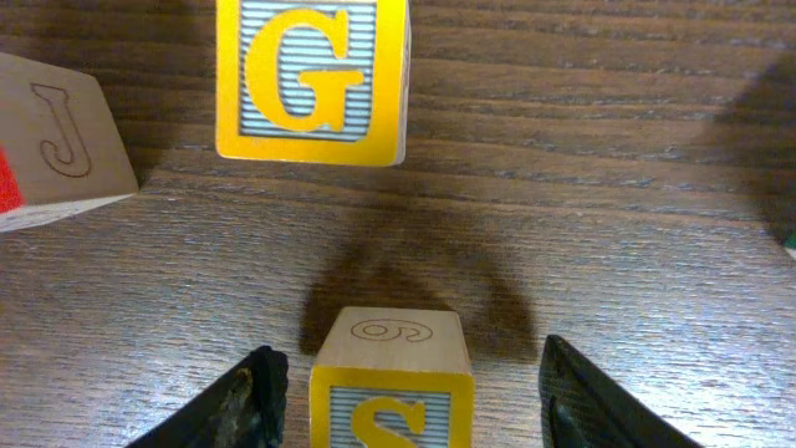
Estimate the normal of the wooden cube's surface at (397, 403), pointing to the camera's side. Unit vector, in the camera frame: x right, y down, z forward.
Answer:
(-0.09, 0.12, -0.99)
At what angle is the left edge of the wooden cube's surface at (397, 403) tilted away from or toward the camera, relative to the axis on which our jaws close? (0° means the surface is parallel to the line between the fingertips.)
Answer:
5 degrees away
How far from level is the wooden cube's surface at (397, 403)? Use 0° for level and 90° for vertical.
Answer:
2 degrees
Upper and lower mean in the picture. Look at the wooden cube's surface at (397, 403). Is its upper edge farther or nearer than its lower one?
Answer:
nearer
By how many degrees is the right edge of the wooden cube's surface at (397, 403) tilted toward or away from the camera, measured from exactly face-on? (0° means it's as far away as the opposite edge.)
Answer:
6 degrees toward
